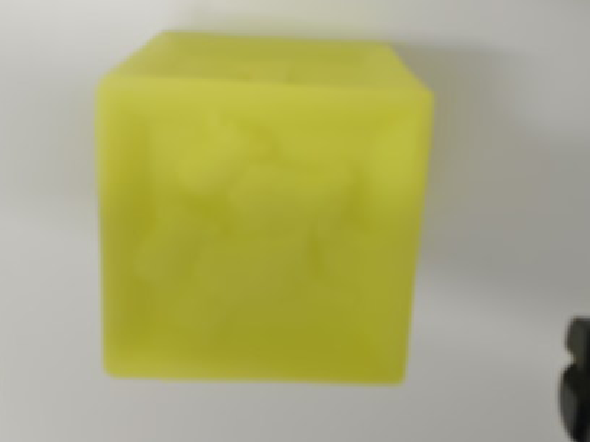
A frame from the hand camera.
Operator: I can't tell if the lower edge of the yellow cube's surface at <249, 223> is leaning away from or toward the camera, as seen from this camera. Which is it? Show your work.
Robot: Normal (right, down, forward): (0.01, 0.36, -0.93)
Result: Away.
